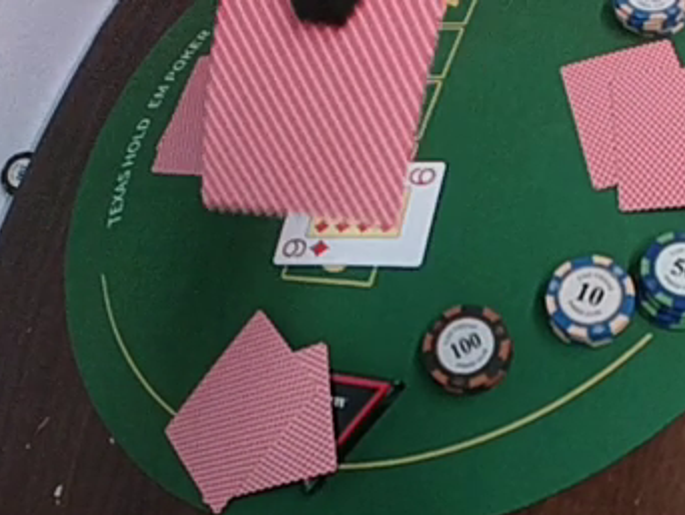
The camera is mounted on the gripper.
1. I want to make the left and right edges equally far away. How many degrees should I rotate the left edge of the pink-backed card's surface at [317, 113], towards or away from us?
turn it 23 degrees towards us
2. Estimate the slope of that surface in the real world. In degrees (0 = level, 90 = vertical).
43 degrees
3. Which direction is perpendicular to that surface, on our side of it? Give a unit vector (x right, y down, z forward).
x=-0.35, y=0.30, z=-0.89
